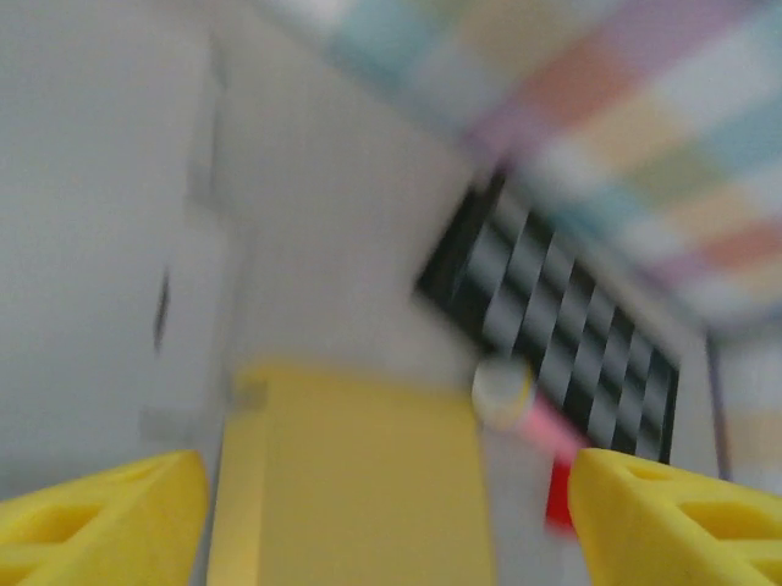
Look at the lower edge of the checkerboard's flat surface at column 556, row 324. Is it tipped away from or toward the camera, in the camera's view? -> Toward.
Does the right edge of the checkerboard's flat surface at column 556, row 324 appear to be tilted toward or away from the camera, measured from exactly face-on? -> Away.
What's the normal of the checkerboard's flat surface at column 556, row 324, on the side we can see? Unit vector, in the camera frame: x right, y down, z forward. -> [0.57, -0.27, -0.78]
